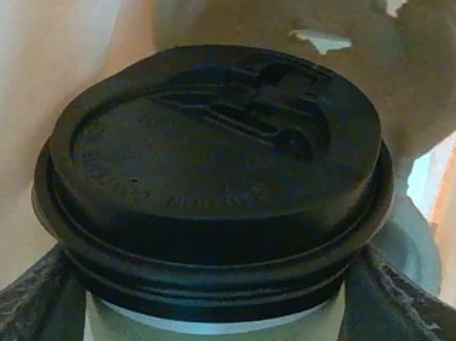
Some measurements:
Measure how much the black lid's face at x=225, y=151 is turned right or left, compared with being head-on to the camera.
Left by 2 degrees

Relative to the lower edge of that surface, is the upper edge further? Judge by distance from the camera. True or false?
True

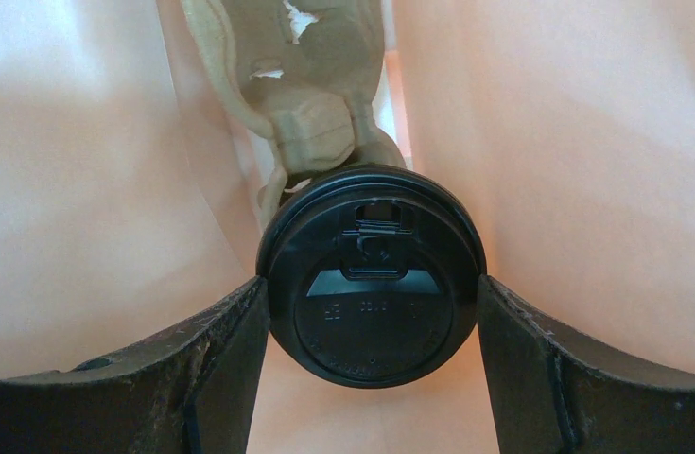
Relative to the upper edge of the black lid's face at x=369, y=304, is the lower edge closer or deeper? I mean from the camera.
Deeper

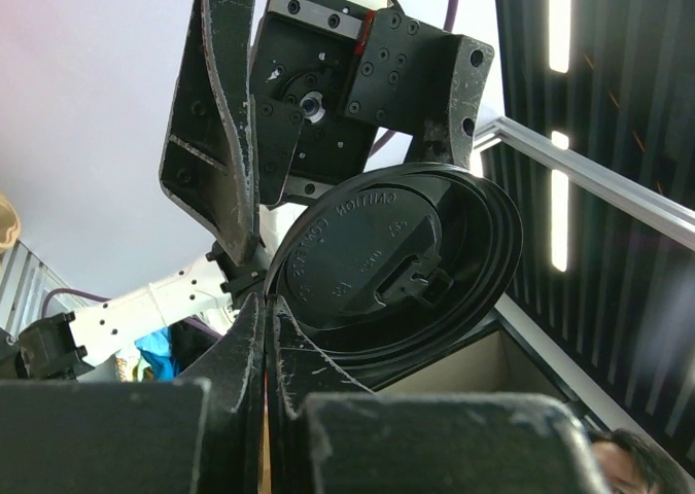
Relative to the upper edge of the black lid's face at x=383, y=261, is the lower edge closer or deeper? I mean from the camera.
Deeper

